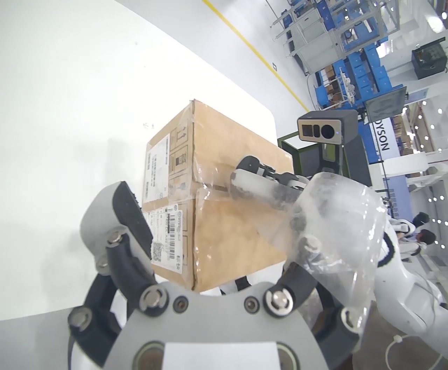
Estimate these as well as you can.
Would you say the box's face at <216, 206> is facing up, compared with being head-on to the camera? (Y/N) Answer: Y
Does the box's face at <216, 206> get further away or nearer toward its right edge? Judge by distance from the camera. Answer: Further away.
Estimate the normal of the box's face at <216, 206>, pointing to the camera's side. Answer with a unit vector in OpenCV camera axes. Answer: (0.73, -0.19, -0.66)
